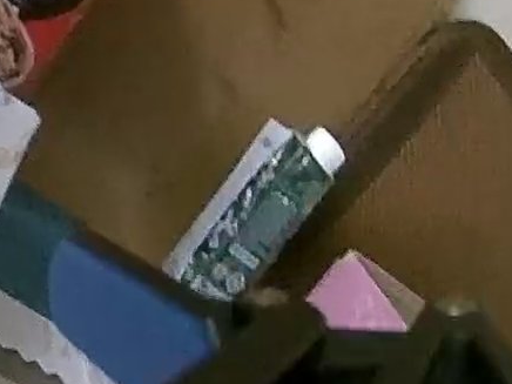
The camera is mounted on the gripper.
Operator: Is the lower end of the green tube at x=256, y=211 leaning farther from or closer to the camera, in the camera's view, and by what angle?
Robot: farther by 2°
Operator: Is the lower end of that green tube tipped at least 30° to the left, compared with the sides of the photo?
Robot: yes
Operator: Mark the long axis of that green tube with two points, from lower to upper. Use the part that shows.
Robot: x=187, y=293 and x=323, y=126
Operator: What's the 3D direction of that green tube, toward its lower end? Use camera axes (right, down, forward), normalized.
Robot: x=-0.64, y=0.77, z=0.02
